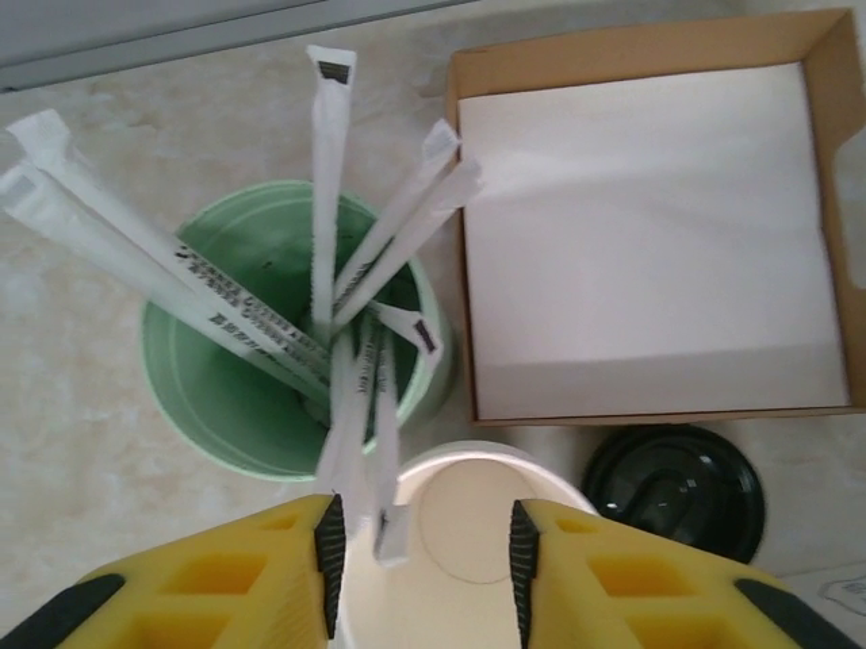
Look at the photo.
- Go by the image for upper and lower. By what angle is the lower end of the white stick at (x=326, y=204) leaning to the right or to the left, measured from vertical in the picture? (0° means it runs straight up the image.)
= 3° left.
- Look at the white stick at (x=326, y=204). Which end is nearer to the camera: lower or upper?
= Upper.
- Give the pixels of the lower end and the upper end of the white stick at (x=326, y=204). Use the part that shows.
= (x=319, y=345) and (x=335, y=49)
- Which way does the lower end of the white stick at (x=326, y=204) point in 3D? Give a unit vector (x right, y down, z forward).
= (-0.20, 0.56, 0.80)
